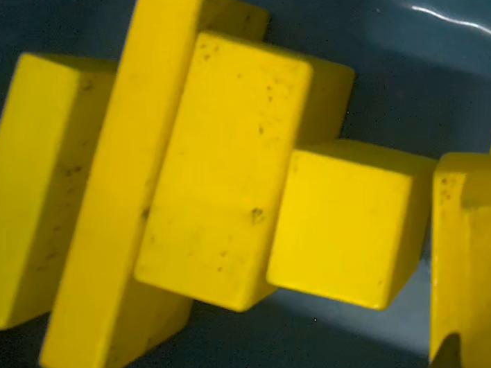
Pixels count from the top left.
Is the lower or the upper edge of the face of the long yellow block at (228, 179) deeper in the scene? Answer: lower
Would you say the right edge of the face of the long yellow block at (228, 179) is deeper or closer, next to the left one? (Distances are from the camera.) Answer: closer
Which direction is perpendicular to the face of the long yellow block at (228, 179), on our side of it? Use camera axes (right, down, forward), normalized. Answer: x=-0.52, y=0.13, z=-0.84
